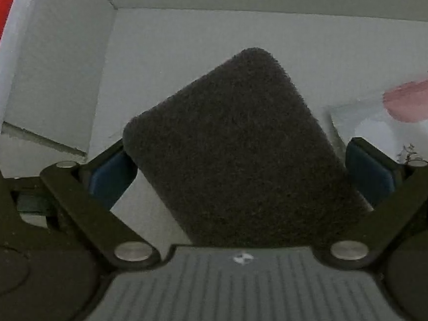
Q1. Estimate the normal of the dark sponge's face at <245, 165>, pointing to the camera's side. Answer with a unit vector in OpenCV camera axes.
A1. [0.02, -0.06, -1.00]

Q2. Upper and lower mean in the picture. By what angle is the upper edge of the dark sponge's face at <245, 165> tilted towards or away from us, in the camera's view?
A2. away by 3°

